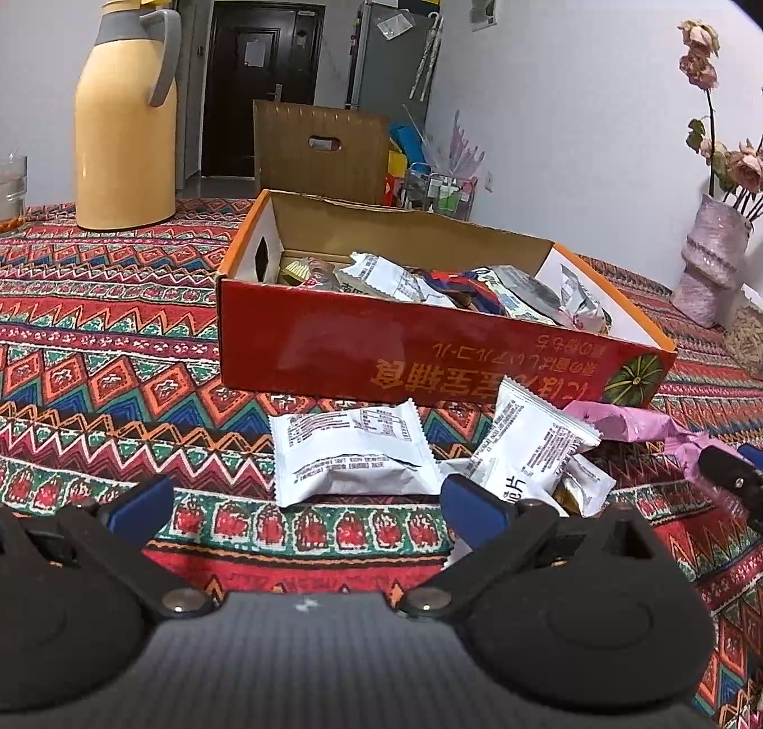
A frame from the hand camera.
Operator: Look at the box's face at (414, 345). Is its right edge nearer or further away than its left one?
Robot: Further away.
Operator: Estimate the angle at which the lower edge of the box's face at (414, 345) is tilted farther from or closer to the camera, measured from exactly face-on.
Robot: 36° farther from the camera.
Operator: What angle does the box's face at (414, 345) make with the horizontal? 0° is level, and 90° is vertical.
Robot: 87°.
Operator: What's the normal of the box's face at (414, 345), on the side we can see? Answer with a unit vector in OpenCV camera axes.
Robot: (0.11, 0.62, -0.78)
